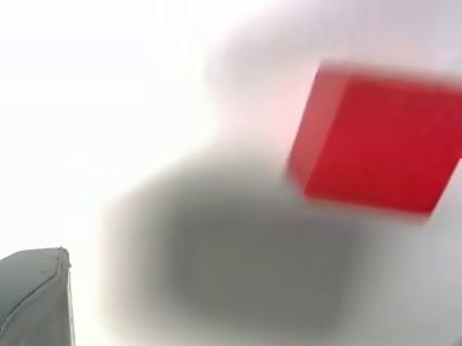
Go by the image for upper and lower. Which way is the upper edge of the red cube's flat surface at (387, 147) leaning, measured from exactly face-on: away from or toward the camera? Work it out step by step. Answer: Normal (right, down, forward): (0.03, 0.24, -0.97)
Result: toward
